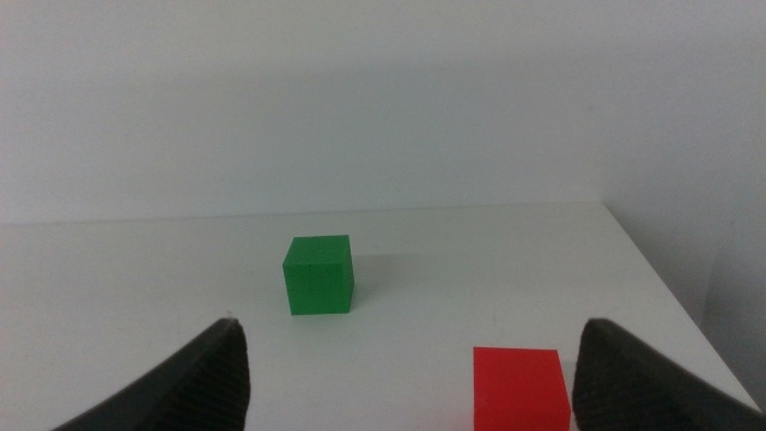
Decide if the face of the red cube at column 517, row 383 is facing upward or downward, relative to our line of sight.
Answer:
upward
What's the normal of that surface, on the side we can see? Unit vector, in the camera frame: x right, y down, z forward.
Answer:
x=-0.04, y=-0.90, z=-0.43
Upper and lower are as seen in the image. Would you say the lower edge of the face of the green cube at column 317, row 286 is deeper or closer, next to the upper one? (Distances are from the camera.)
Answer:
deeper
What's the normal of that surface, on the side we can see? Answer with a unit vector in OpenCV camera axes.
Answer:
x=-0.04, y=0.43, z=-0.90
